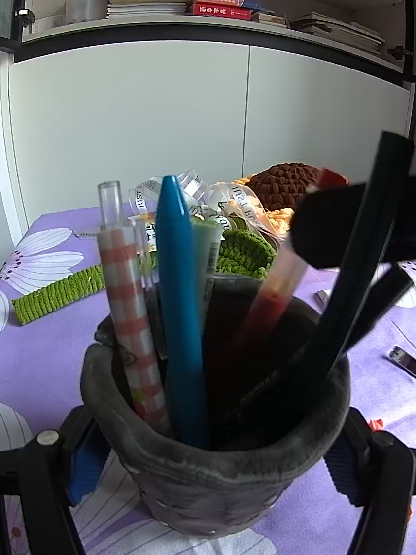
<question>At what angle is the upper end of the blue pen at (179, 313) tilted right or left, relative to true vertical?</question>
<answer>1 degree left</answer>
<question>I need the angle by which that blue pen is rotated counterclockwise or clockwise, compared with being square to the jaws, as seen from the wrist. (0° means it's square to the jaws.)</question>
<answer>3 degrees counterclockwise</answer>
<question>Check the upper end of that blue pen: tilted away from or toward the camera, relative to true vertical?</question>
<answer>away</answer>
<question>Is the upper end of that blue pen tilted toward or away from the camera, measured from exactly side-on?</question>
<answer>toward</answer>
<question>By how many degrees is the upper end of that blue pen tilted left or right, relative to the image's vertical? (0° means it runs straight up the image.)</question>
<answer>4 degrees left</answer>
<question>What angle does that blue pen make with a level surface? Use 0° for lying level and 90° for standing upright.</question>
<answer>65 degrees</answer>
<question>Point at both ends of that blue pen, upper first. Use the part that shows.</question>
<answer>(173, 175) and (192, 449)</answer>
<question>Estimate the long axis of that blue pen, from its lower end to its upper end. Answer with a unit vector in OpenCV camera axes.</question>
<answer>[-0.04, -0.99, -0.14]</answer>
